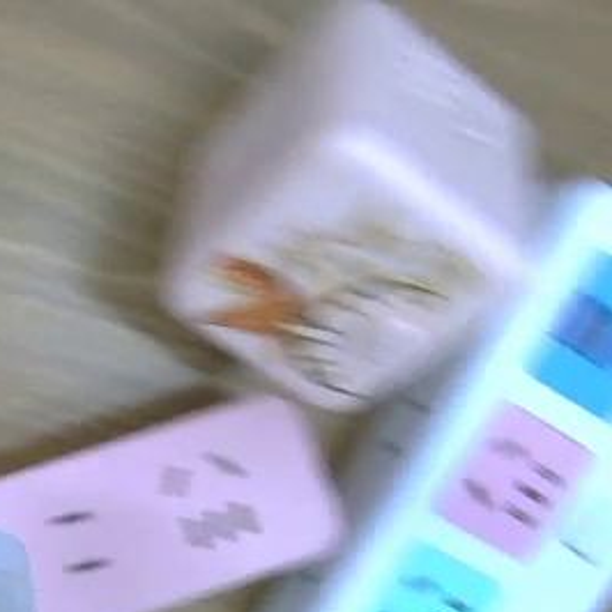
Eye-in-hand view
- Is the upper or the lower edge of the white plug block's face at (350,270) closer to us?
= The upper edge
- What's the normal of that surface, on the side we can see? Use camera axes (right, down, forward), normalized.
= x=0.00, y=0.57, z=-0.82
